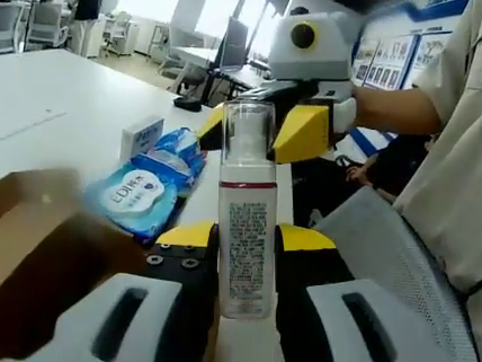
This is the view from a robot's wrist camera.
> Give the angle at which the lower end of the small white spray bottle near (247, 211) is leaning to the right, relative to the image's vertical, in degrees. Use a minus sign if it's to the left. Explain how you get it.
Ends: lower (246, 318); upper (247, 101)
Result: 0
